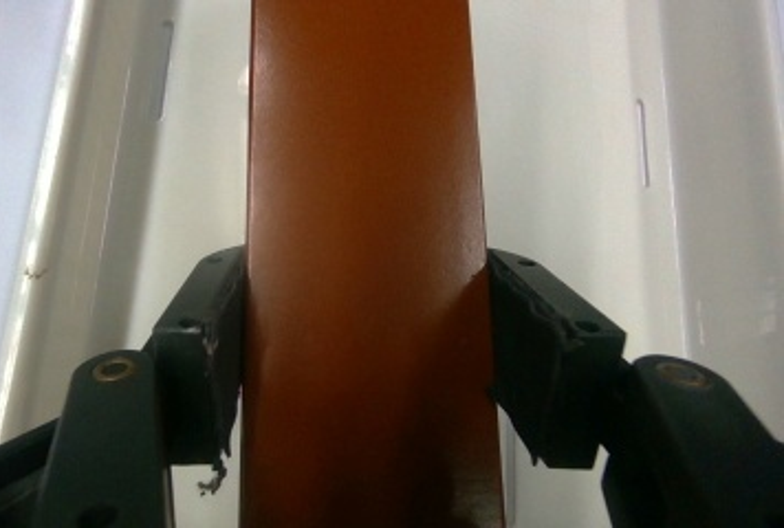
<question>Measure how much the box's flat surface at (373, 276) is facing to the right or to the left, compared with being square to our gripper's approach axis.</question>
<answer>to the right by 1°</answer>
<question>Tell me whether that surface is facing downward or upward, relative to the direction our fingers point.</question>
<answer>upward</answer>
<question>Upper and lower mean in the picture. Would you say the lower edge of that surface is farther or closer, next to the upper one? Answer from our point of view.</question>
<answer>closer</answer>
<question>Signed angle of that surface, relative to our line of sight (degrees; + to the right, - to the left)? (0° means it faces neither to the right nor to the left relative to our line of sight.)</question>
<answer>8</answer>
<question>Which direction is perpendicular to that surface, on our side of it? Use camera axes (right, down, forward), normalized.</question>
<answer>x=0.18, y=-0.17, z=-0.97</answer>
